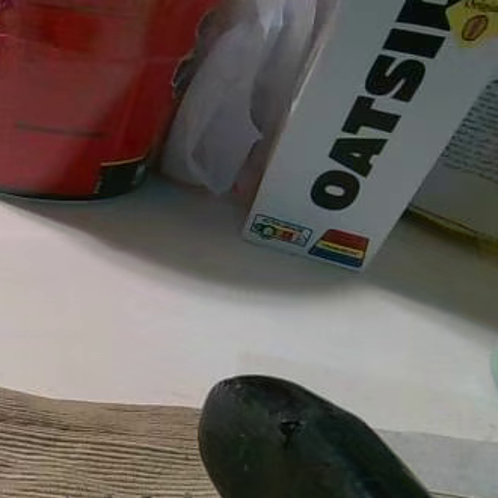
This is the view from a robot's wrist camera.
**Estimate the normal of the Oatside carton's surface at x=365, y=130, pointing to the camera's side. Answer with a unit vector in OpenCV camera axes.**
x=-0.12, y=0.51, z=-0.85

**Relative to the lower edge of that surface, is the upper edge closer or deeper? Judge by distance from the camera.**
closer

